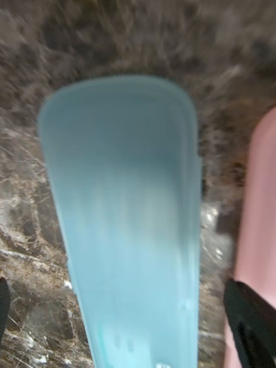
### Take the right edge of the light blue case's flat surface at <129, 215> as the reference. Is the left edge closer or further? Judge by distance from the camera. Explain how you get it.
Normal (right, down, forward): x=-0.25, y=0.42, z=-0.87
Result: further

